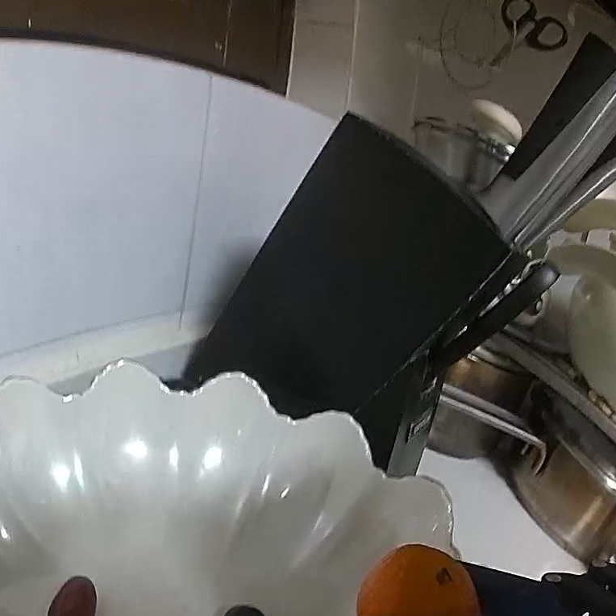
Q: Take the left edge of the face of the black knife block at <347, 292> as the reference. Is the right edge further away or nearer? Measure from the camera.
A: Nearer
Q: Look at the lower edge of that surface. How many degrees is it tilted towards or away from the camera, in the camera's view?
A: 2 deg away
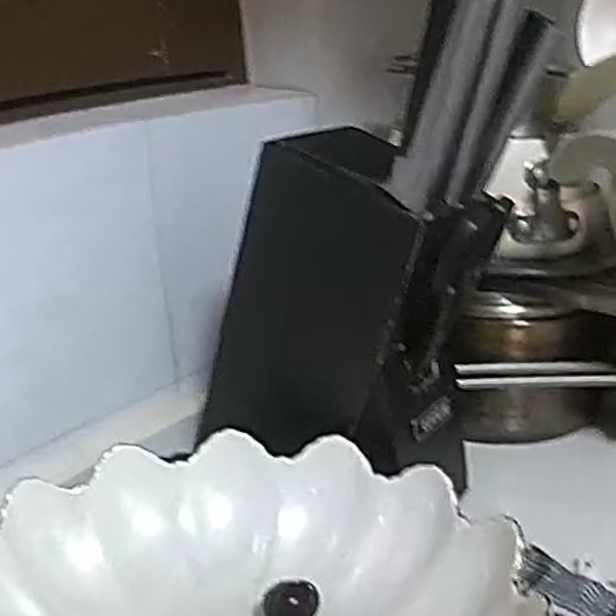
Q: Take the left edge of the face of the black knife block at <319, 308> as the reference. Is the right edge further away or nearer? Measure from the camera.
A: Nearer
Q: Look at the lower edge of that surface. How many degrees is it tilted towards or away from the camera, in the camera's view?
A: 17 deg away
